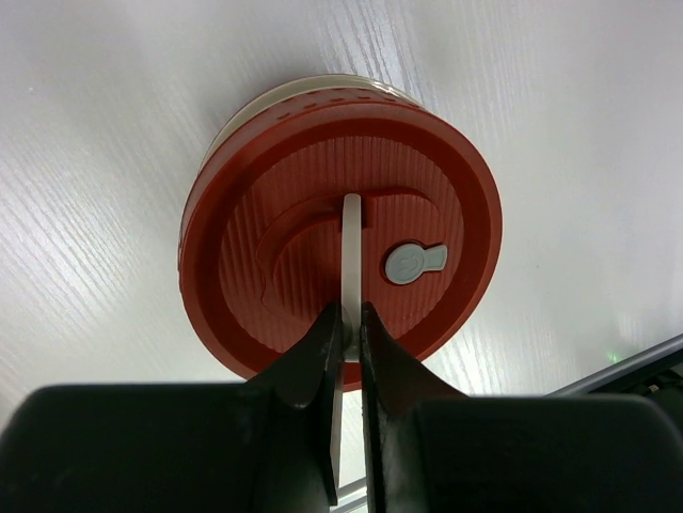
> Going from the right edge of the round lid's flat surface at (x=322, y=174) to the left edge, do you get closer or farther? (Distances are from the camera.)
closer
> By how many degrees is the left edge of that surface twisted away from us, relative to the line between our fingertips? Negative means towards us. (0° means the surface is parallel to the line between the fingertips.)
-15
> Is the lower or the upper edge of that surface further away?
lower
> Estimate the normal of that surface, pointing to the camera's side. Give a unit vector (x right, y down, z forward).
[0.22, 0.45, -0.86]
